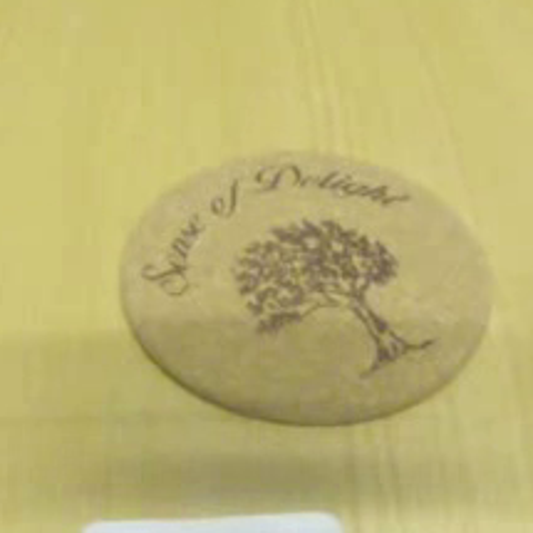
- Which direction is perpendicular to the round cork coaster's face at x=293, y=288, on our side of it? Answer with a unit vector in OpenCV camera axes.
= x=0.03, y=-0.61, z=-0.79
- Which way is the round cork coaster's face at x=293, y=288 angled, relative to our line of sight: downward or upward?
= Up
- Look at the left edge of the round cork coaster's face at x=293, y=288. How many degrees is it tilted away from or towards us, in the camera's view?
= 5 deg towards
